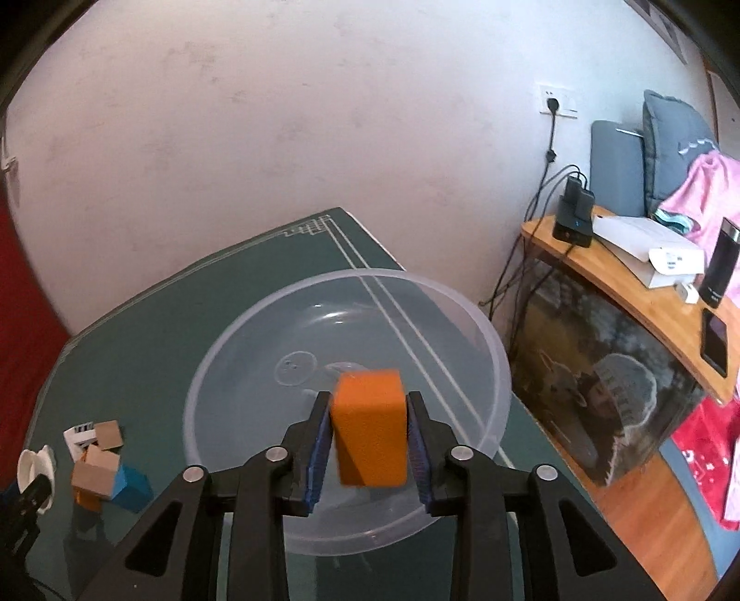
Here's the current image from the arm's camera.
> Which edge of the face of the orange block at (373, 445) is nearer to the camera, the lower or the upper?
Upper
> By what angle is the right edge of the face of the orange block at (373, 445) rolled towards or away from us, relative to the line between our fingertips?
0 deg
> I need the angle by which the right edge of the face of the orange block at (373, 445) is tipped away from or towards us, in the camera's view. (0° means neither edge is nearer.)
0 deg
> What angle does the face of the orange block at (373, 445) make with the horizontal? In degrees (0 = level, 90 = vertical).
61 deg
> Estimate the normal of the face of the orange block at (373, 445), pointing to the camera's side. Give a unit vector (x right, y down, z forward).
(-0.01, 0.16, -0.99)
